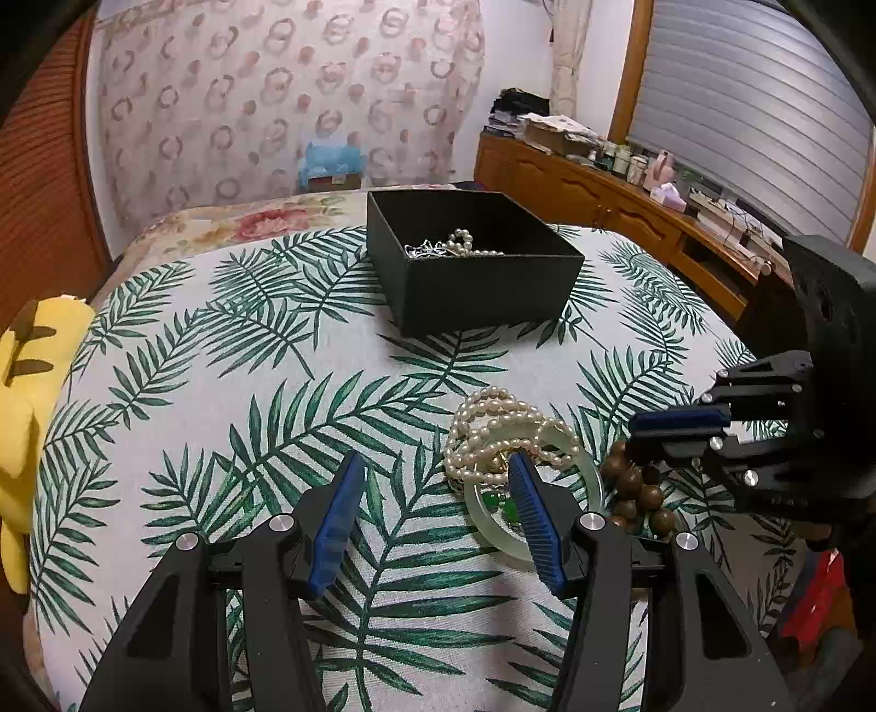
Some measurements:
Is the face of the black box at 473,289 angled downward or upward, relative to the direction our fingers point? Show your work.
Normal (right, down, forward): x=0.33, y=0.70, z=-0.63
Fingers: x=-0.01, y=-0.22, z=0.98
Result: down
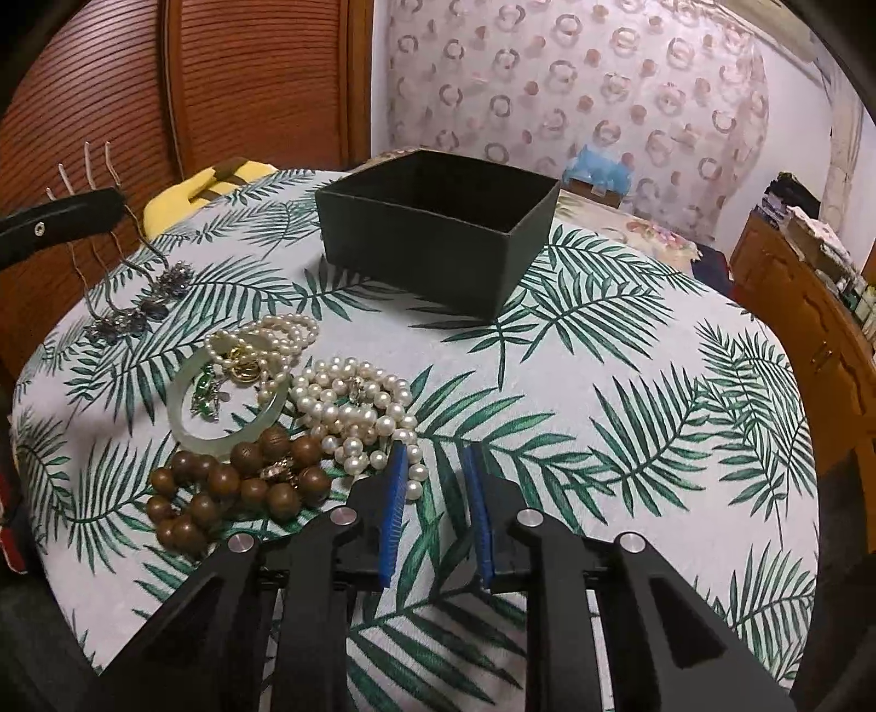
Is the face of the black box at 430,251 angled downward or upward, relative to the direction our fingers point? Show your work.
Normal (right, down, forward): x=-0.49, y=0.65, z=-0.58
Fingers: x=-0.01, y=-0.22, z=0.98
Result: down
